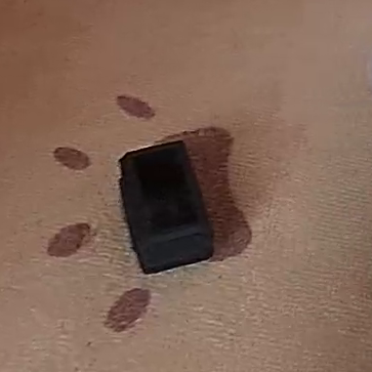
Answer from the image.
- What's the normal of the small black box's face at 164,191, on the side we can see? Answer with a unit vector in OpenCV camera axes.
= (0.04, -0.48, -0.88)
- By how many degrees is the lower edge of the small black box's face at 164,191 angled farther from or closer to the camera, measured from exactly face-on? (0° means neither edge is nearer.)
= closer to the camera by 28°
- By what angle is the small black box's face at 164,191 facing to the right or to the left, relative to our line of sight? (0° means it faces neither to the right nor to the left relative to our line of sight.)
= to the right by 1°
